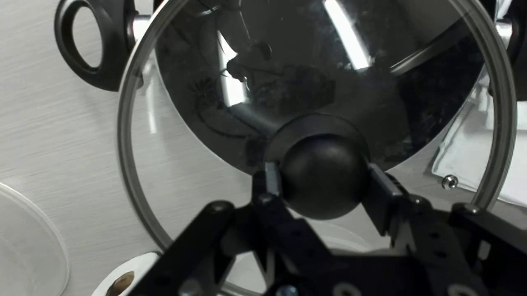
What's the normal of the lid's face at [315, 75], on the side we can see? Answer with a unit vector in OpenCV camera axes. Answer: x=-0.01, y=0.29, z=-0.96
